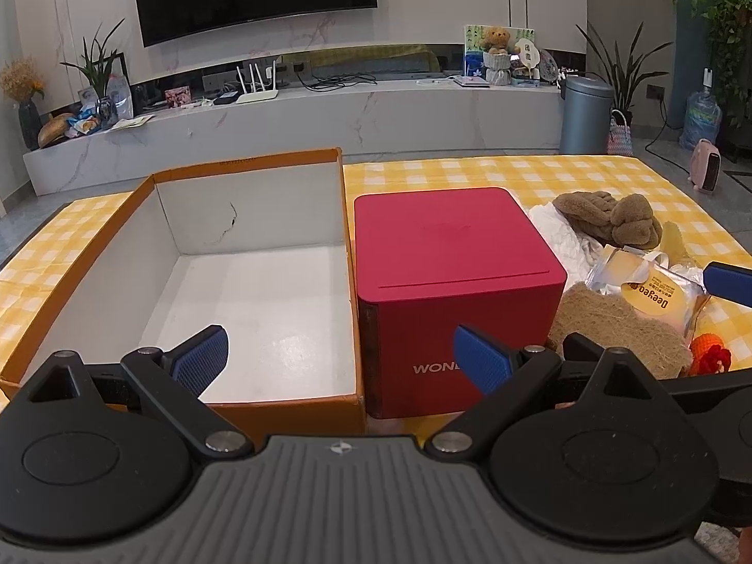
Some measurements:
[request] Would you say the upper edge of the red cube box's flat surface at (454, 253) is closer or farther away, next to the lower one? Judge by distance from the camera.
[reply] Farther away
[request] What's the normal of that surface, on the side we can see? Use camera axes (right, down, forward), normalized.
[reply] [-0.03, -0.76, -0.65]
